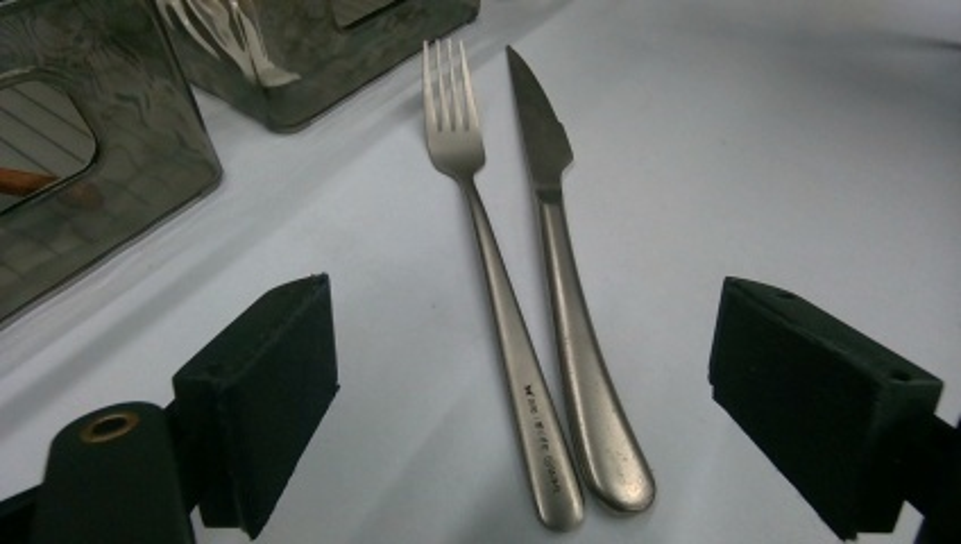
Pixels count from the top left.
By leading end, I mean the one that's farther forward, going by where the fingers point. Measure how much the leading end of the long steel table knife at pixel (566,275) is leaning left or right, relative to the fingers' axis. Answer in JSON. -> {"direction": "left", "degrees": 3}
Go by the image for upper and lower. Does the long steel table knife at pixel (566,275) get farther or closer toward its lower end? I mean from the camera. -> closer
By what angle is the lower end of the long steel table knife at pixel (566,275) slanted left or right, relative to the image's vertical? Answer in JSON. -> {"direction": "right", "degrees": 11}
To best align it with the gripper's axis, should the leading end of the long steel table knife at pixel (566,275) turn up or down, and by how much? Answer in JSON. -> {"turn": "down", "degrees": 35}
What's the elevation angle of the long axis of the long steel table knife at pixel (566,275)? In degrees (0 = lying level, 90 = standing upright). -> 1 degree
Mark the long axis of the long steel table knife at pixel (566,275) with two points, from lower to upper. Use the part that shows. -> (612,514) and (521,44)
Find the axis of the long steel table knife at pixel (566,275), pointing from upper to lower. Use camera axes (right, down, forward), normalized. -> x=0.05, y=0.79, z=-0.61
